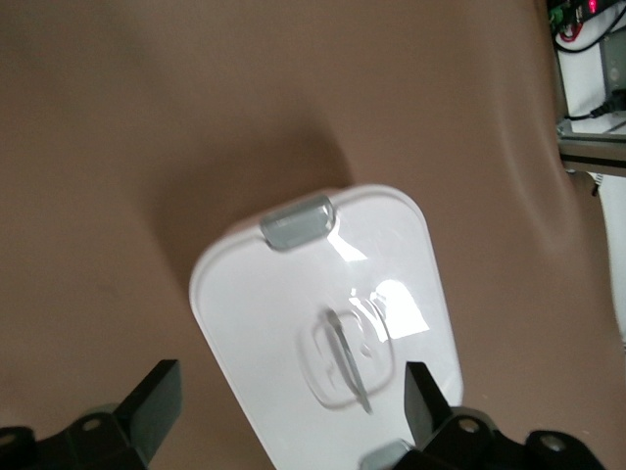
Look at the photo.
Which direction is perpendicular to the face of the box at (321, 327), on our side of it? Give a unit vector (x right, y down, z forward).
[0.22, 0.29, -0.93]
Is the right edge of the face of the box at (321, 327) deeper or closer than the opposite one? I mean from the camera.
deeper
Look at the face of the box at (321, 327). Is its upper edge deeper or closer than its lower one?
closer
